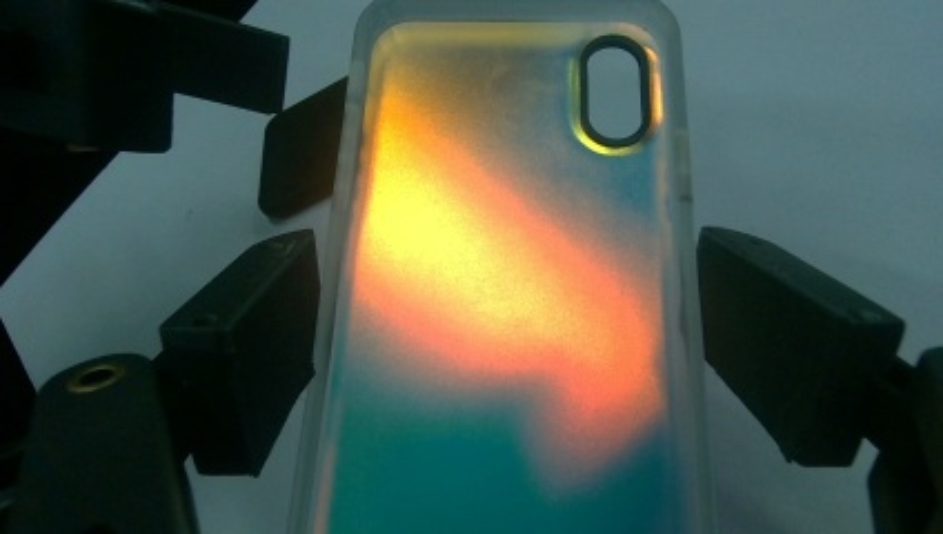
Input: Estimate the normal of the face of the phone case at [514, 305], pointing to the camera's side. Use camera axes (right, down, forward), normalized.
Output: [-0.02, -0.30, -0.95]
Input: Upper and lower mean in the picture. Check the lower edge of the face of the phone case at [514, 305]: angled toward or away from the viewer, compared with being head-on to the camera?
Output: toward
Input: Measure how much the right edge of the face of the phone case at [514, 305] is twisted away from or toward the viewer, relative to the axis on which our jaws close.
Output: 2 degrees toward
